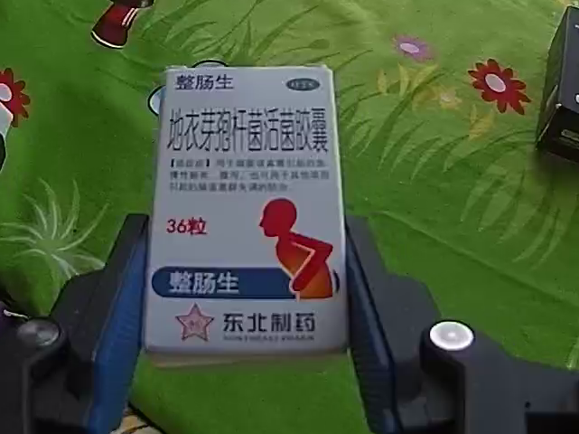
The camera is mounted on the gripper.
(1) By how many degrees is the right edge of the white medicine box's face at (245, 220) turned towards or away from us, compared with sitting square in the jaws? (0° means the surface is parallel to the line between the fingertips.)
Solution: 4 degrees towards us.
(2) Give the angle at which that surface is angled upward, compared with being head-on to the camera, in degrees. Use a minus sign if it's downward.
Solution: 19
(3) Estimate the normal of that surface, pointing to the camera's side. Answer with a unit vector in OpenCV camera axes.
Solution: (0.00, -0.33, -0.94)
